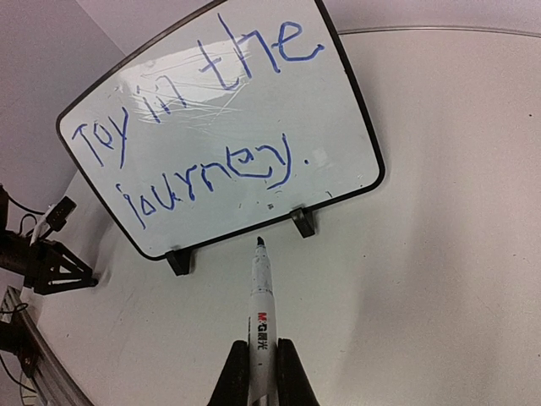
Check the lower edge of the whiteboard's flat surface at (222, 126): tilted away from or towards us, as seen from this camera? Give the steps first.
Normal (right, down, forward): [-0.10, 0.57, -0.81]
Result: Away from us.
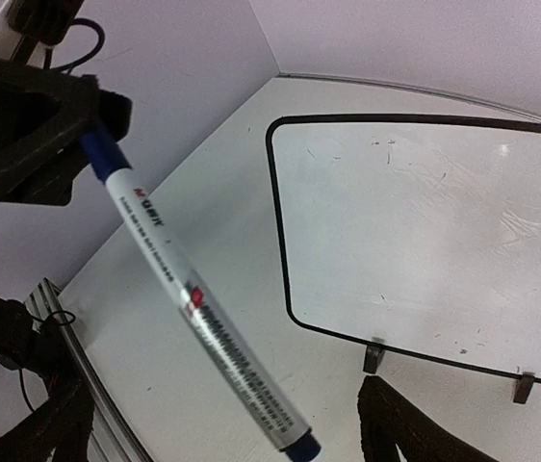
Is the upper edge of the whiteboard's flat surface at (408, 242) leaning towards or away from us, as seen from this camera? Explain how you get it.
Normal (right, down, forward): [-0.50, 0.44, -0.75]
Result: Towards us.
